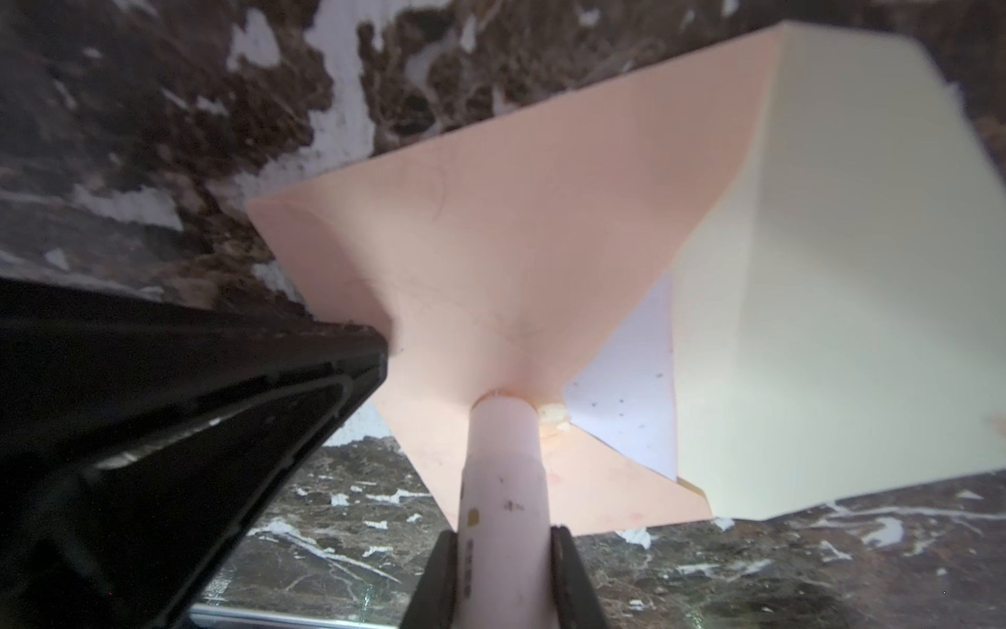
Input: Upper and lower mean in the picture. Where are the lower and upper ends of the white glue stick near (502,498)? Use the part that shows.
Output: (502,628) and (502,394)
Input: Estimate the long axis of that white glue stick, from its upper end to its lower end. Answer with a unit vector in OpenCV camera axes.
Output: x=0.00, y=0.62, z=-0.79
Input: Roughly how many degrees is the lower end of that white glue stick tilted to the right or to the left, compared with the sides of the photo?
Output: 0°
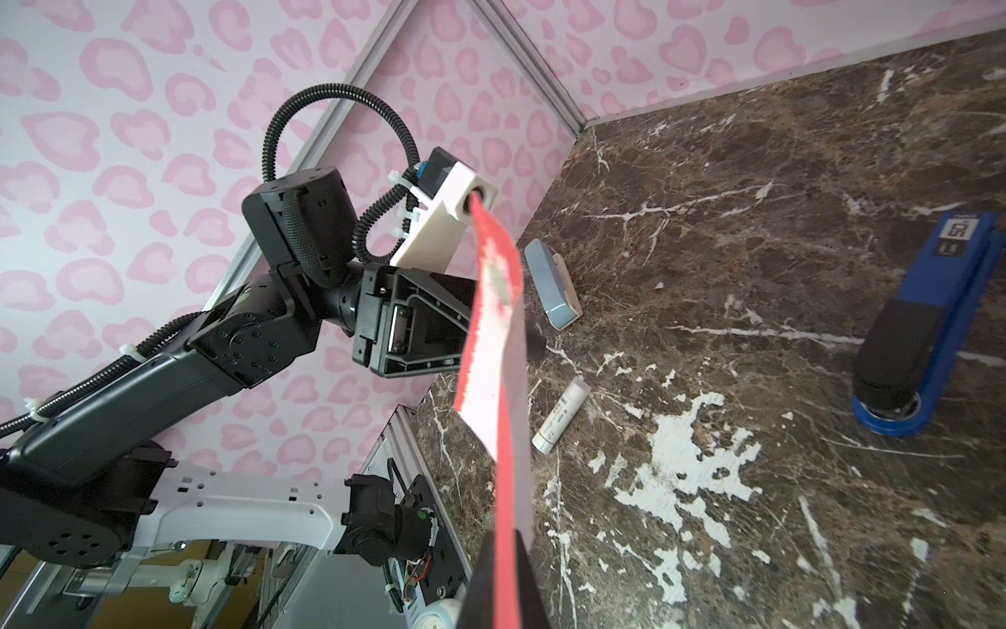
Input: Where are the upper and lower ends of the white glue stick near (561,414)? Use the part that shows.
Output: (583,379) and (539,450)
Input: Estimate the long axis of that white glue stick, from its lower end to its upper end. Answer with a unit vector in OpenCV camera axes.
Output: x=0.55, y=-0.84, z=-0.03
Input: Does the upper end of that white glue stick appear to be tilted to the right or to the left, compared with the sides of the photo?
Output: right
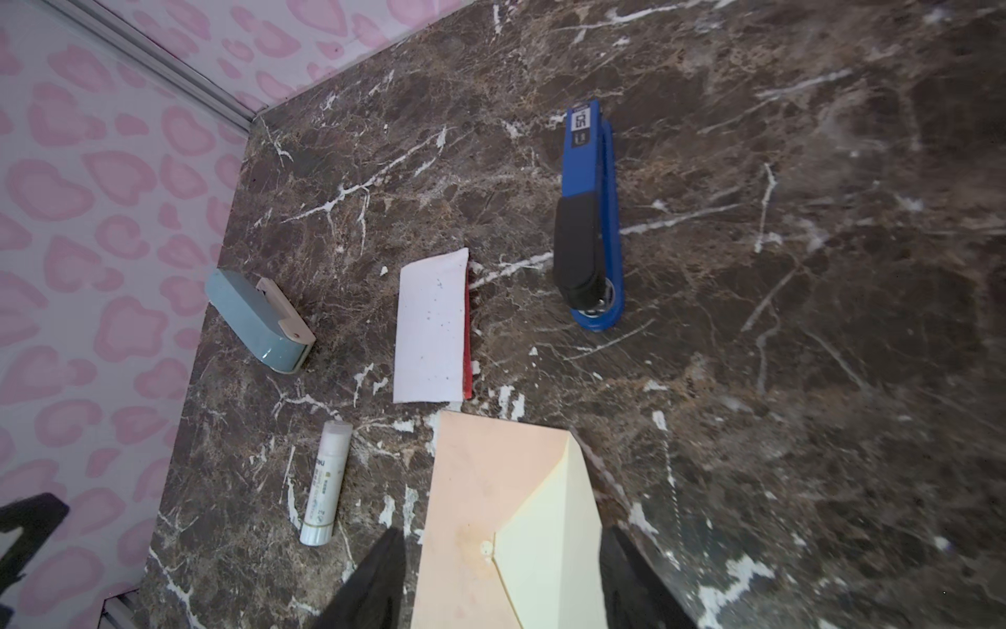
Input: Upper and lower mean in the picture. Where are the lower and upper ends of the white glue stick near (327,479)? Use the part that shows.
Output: (313,545) and (339,421)
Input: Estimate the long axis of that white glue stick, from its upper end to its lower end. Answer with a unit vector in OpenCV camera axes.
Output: x=-0.15, y=0.97, z=-0.17
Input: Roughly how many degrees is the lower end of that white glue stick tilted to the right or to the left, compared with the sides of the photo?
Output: left by 12°
